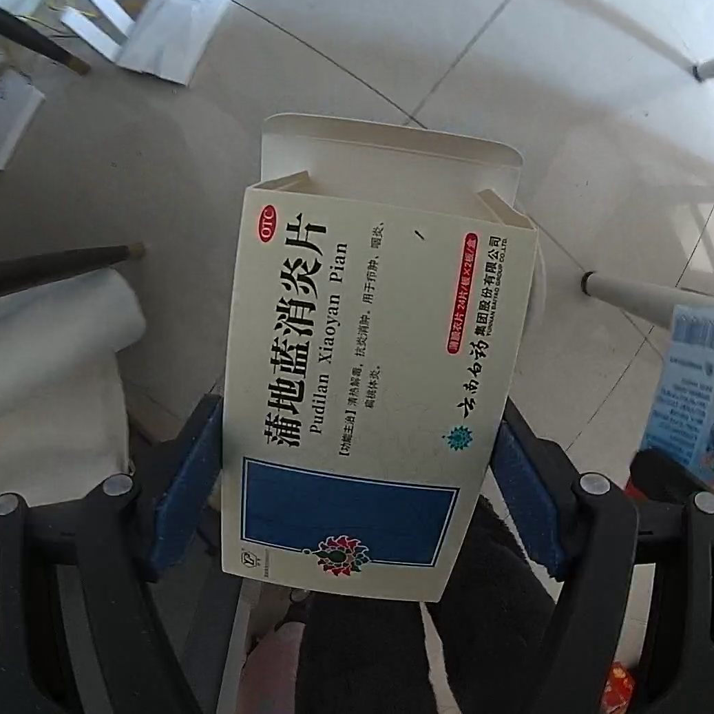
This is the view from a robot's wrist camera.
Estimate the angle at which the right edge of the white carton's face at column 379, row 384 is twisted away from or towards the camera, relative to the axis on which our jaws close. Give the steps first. Normal (right, down, forward): [-0.03, 0.23, -0.97]
Line between the fingertips: [1.00, 0.00, 0.02]
Result: 3 deg towards.
